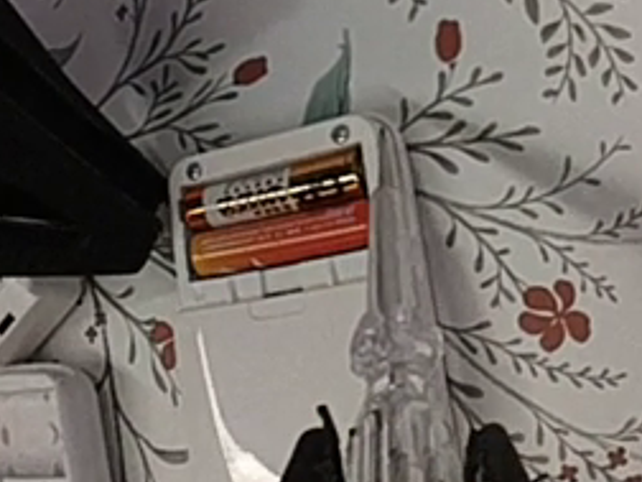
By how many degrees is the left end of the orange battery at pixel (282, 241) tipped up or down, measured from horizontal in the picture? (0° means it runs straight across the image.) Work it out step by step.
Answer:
Ends: left (191, 257); right (373, 224)
Result: 10° down
